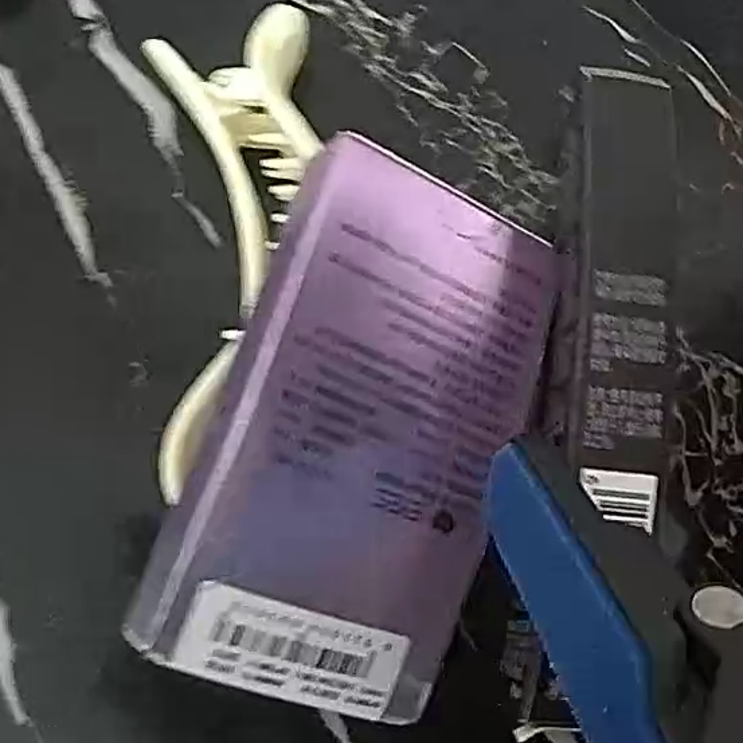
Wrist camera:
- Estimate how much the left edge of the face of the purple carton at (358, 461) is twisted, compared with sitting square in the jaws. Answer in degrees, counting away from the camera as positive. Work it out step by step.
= Normal (right, down, forward): (0.41, -0.06, -0.91)
Line between the fingertips: (0.98, -0.01, 0.19)
Result: -13
